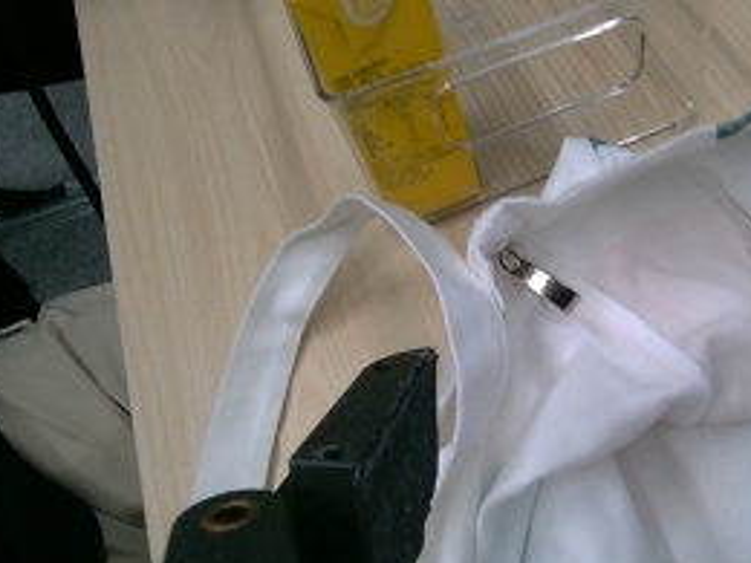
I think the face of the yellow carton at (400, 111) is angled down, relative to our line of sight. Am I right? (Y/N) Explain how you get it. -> Normal (right, down, forward): [0.26, 0.72, -0.64]
Result: Y
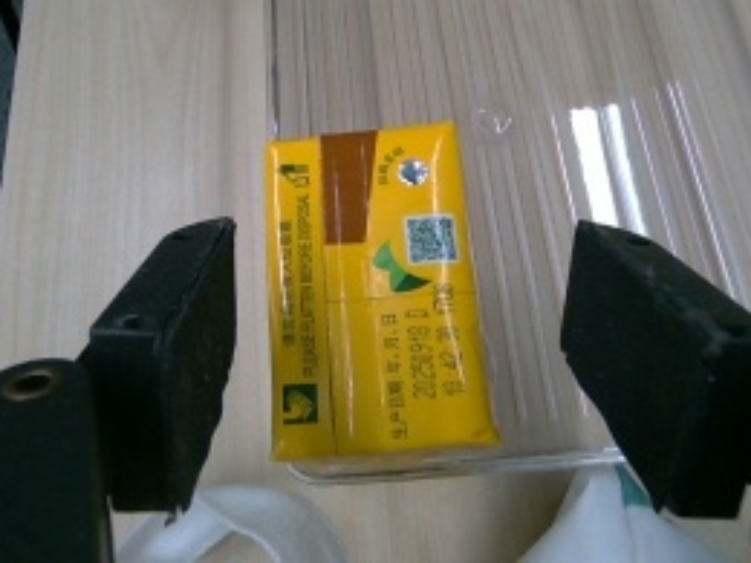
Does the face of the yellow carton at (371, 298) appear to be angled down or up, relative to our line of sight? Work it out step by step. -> Normal (right, down, forward): [-0.03, -0.26, -0.96]
Result: Up.
